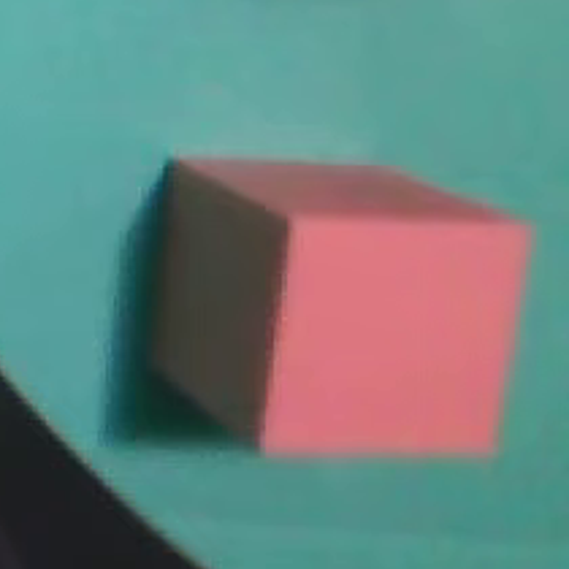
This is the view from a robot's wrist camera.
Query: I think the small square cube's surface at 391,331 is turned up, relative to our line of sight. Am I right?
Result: no
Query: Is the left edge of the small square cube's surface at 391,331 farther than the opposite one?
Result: no
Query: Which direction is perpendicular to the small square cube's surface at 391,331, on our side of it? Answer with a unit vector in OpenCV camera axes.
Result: x=0.46, y=0.34, z=-0.82
